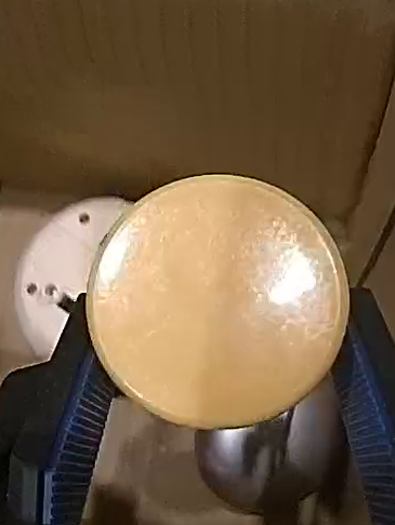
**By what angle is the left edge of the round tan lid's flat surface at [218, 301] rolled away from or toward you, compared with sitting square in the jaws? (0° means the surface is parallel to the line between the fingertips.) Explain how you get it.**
Normal (right, down, forward): x=-0.01, y=-0.05, z=-1.00
Line between the fingertips: x=1.00, y=0.01, z=-0.03
Result: Toward by 1°.

